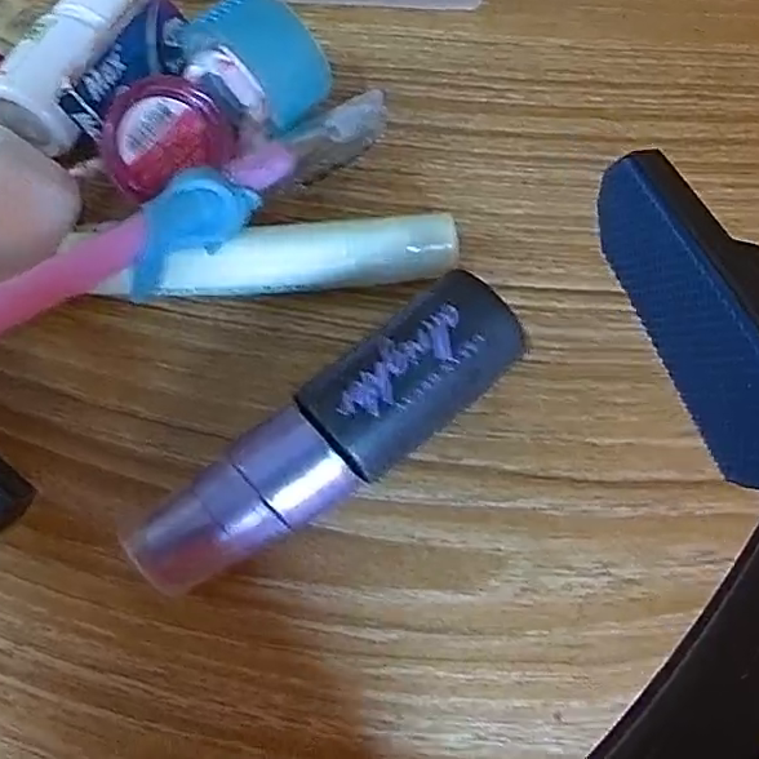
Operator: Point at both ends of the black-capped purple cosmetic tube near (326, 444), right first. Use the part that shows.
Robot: (499, 297) and (140, 571)
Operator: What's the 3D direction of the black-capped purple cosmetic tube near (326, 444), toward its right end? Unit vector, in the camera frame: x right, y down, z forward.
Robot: [0.75, -0.65, 0.09]
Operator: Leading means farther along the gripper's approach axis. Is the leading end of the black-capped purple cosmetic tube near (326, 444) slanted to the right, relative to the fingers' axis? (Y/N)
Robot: Y
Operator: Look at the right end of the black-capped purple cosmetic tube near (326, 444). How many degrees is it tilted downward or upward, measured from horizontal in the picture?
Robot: up by 37°
